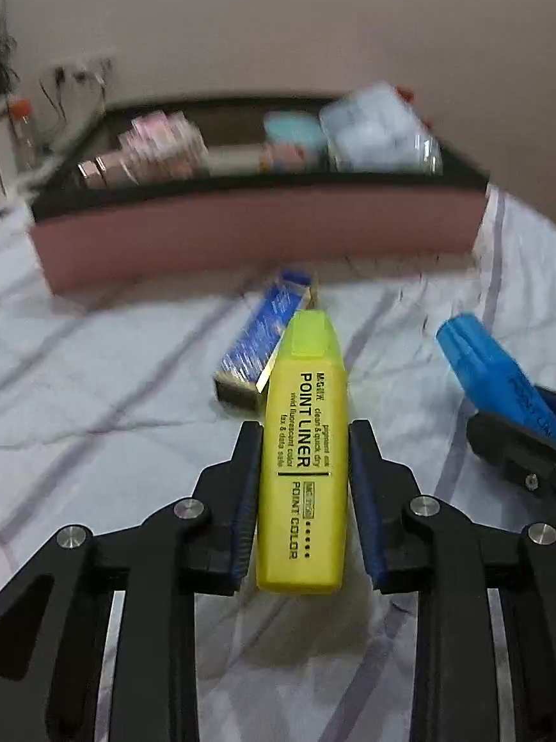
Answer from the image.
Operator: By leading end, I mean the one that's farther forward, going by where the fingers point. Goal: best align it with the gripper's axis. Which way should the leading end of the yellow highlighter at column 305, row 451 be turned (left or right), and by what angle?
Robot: Turn it 3 degrees left
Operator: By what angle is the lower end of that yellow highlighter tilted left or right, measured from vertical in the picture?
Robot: 2 degrees left
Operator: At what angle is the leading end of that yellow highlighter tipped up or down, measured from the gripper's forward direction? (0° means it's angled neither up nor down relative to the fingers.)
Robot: 31 degrees up
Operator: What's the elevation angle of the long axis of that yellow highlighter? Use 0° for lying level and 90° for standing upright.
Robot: 2 degrees
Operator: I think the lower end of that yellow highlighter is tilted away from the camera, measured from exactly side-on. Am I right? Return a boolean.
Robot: False
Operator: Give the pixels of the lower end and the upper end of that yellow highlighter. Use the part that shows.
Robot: column 300, row 594 and column 310, row 306
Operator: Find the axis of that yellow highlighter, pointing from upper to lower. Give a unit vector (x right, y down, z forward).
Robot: [-0.08, 0.79, -0.61]
